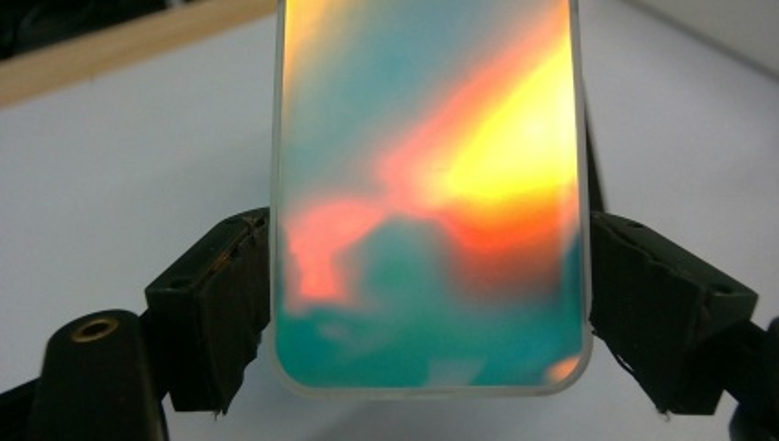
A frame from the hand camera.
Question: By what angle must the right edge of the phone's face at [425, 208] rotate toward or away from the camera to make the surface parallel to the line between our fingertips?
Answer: turn it 2 degrees away from the camera

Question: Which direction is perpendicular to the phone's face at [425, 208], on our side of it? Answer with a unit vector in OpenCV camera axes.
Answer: (-0.04, -0.04, -1.00)

